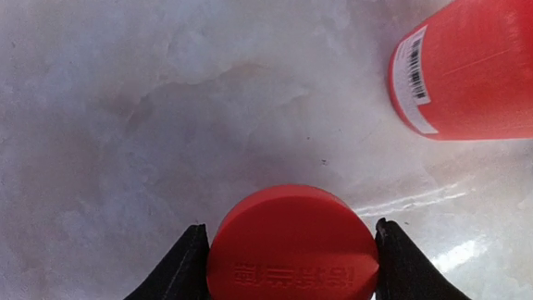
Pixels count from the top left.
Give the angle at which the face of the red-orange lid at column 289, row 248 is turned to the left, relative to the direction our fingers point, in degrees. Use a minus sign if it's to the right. -2
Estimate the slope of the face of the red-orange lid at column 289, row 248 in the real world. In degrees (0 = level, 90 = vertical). 4°
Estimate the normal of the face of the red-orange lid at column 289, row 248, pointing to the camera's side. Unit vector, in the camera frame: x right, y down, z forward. x=-0.04, y=0.01, z=-1.00
